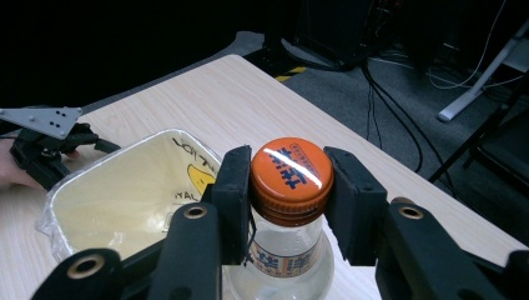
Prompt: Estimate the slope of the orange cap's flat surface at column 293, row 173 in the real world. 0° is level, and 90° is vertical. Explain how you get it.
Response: Normal (right, down, forward): (0.02, -0.72, -0.70)
Up: (0.06, -0.65, -0.76)
Result: 6°

